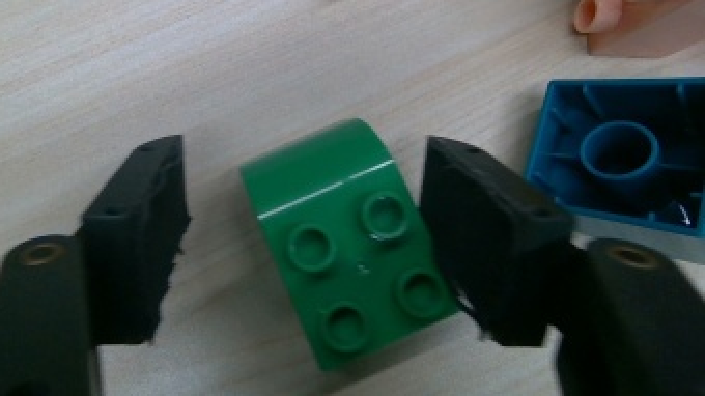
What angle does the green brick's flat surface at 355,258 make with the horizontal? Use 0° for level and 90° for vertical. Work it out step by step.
Normal (right, down, forward): x=0.18, y=-0.01, z=-0.98
Up: x=0.15, y=-0.06, z=-0.99
Result: 3°
